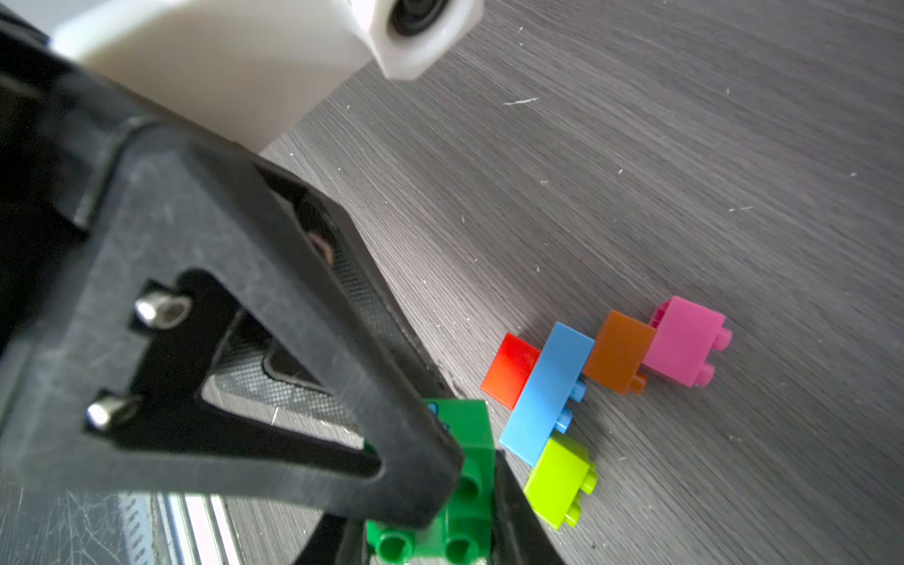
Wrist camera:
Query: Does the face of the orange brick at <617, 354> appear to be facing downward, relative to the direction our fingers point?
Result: No
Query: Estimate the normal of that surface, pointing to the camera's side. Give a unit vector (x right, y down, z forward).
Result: x=-0.38, y=-0.18, z=-0.91
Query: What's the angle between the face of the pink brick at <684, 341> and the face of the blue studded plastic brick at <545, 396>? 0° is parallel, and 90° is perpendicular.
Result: 8 deg
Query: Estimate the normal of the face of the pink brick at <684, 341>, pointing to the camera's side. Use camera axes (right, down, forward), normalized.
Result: x=-0.34, y=-0.09, z=-0.93
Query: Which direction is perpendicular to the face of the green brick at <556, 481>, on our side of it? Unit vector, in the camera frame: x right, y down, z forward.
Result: x=-0.31, y=-0.16, z=-0.94
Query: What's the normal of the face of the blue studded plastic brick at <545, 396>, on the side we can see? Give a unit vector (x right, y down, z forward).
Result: x=-0.38, y=-0.21, z=-0.90
